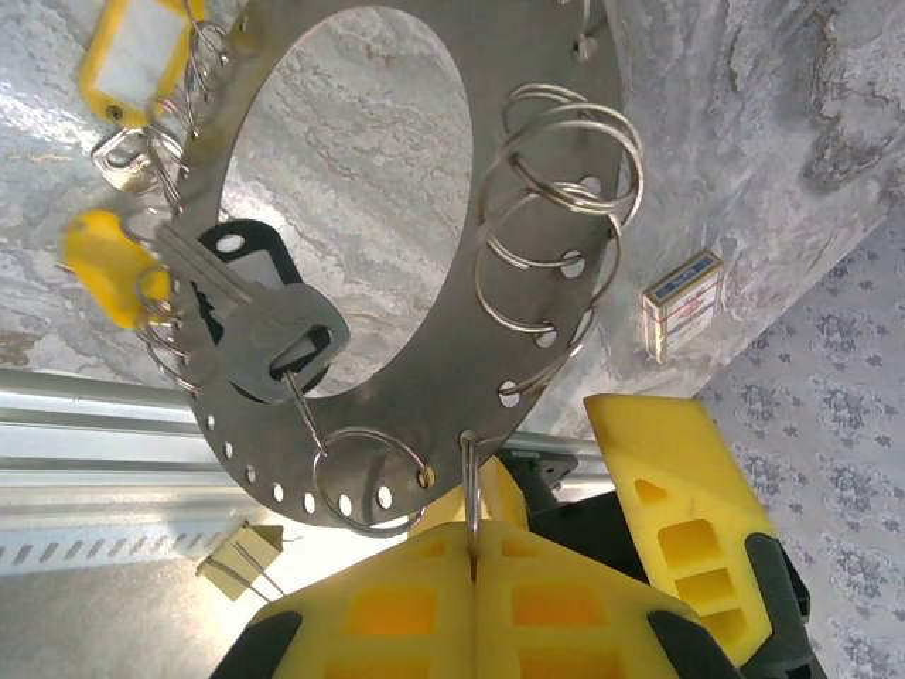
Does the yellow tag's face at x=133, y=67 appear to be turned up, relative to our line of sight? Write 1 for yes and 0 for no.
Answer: 0
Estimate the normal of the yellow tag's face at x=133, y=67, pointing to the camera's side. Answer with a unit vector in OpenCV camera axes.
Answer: (0.47, 0.67, -0.57)
